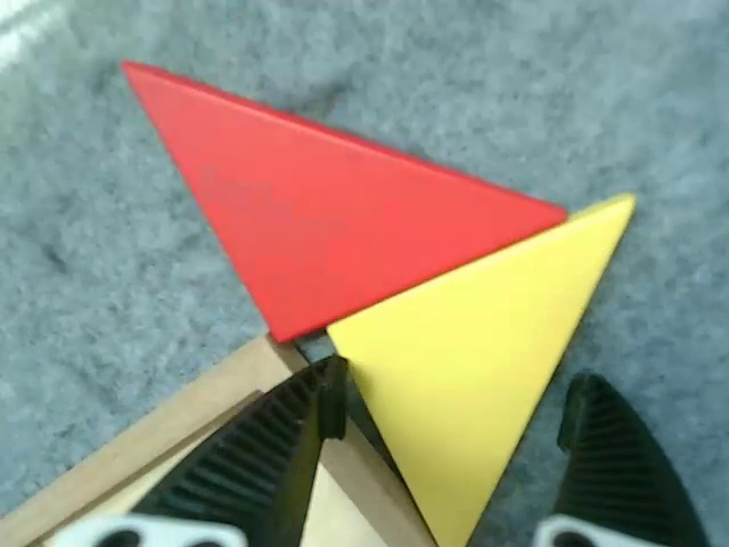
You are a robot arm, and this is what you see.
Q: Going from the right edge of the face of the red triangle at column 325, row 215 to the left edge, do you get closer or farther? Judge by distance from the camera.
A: farther
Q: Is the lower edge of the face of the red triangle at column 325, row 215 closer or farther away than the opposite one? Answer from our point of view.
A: farther away
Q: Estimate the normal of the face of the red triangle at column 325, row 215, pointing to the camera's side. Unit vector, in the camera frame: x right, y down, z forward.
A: (-0.20, 0.29, -0.93)
